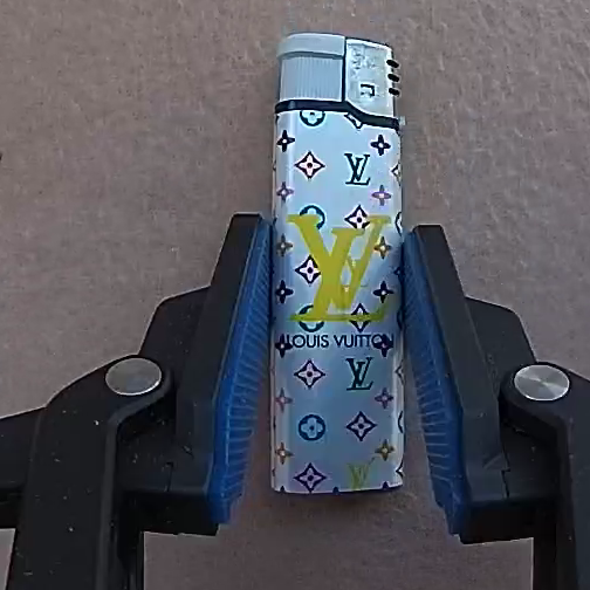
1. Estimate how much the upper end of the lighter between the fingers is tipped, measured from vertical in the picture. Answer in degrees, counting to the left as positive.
1
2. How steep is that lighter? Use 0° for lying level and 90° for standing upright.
1°
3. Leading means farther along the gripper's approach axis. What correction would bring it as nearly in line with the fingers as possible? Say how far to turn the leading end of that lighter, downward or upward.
Turn it down by 54°
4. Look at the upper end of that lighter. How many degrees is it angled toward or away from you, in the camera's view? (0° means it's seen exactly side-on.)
Away by 4°
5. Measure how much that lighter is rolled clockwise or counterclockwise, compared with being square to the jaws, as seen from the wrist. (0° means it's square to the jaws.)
CCW by 1°
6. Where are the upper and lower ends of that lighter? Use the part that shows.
(333, 34) and (341, 494)
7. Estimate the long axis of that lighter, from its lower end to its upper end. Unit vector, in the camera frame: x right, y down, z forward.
(-0.01, -1.00, 0.02)
